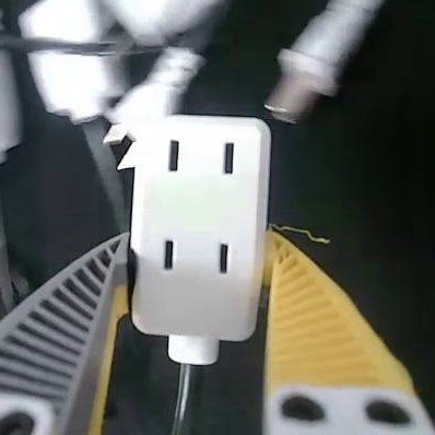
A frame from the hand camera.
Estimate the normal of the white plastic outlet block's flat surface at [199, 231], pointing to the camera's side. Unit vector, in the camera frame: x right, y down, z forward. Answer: x=-0.08, y=0.03, z=-1.00
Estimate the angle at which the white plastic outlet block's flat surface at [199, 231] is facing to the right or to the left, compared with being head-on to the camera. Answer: to the left by 7 deg
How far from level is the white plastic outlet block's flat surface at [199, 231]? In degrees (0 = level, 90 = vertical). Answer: 17 deg
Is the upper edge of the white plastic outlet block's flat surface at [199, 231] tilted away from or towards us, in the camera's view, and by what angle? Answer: towards us by 3 deg
